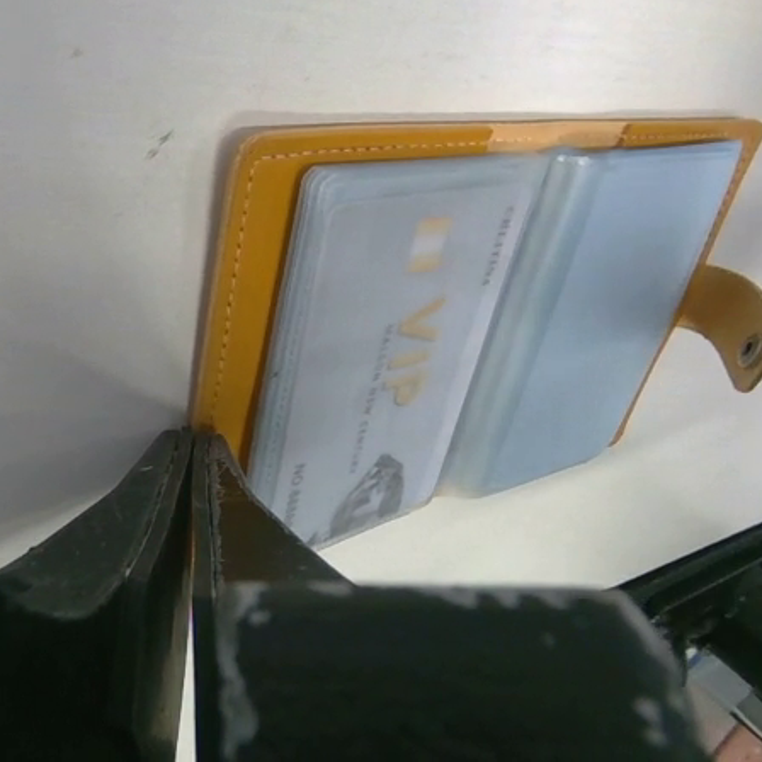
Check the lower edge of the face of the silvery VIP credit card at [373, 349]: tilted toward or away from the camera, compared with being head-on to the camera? away
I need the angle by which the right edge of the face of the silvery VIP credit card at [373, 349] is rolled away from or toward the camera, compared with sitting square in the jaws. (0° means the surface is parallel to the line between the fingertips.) away by 29°
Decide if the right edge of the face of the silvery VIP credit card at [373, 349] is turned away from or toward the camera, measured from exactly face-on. away
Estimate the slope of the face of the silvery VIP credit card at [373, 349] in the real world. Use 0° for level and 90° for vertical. 2°
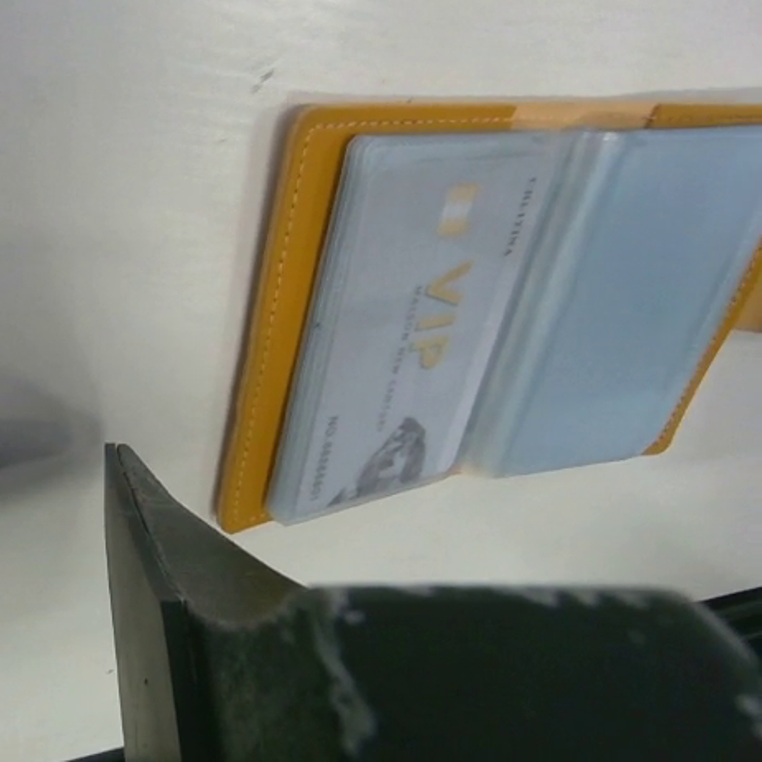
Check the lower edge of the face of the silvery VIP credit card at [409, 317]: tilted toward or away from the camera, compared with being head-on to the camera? away
